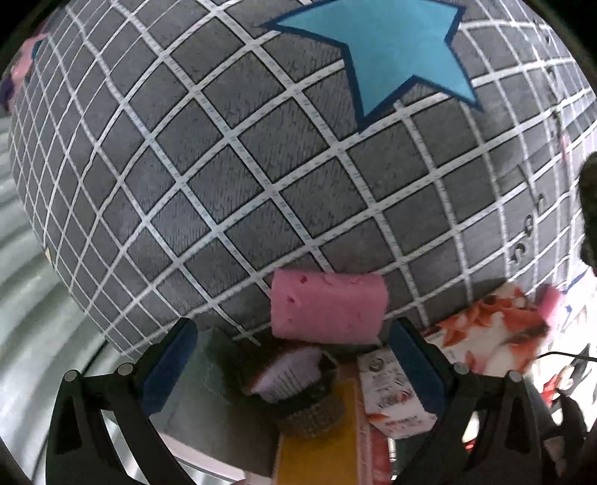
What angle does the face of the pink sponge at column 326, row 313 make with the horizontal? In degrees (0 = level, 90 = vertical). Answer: 10°
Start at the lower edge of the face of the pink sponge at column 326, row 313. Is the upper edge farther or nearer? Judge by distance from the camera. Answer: nearer
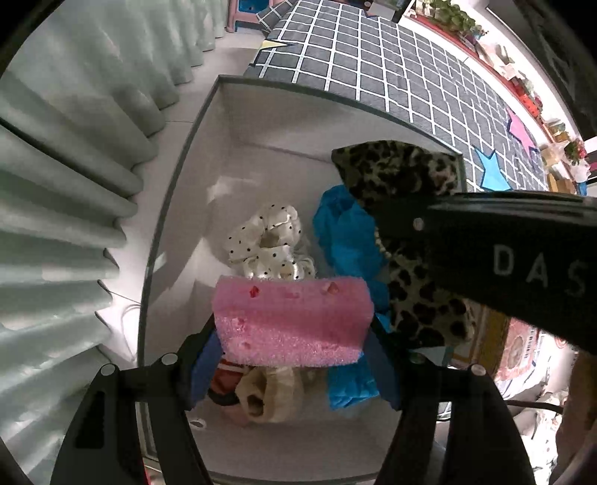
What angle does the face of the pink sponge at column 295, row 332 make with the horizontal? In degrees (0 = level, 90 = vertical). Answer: 27°
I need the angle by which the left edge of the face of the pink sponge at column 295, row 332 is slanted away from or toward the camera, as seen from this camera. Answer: toward by 1°
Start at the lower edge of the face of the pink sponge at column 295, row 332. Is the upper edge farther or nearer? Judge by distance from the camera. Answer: nearer
